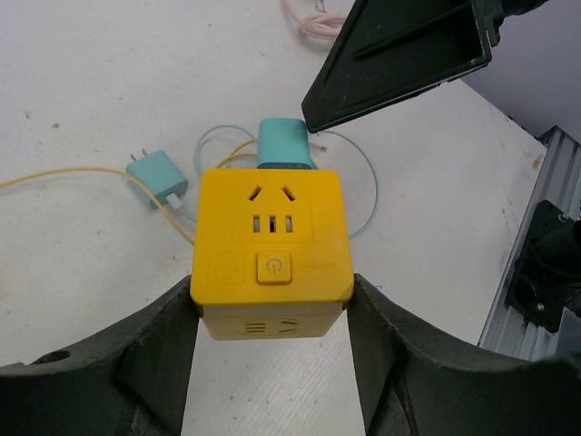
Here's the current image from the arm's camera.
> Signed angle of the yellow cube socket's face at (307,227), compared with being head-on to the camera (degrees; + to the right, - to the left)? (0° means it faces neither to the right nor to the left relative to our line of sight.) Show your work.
Normal (right, down, forward): (0.09, -0.45, -0.89)
Result: 8
